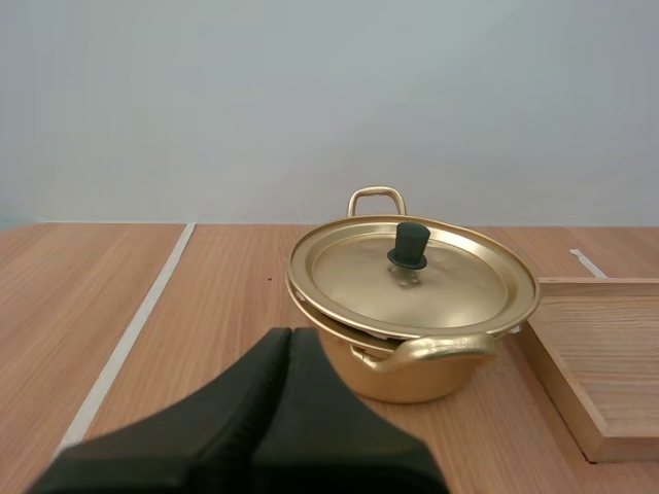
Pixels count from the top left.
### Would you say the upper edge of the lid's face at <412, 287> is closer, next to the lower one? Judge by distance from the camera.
no

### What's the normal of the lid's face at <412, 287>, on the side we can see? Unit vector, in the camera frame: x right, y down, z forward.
x=0.01, y=-0.88, z=-0.48

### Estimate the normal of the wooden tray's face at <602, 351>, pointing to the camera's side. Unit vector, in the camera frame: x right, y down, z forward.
x=0.01, y=-0.86, z=-0.51

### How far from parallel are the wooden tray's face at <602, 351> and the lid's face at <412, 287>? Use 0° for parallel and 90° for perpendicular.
2 degrees

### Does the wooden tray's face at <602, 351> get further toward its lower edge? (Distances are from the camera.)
no

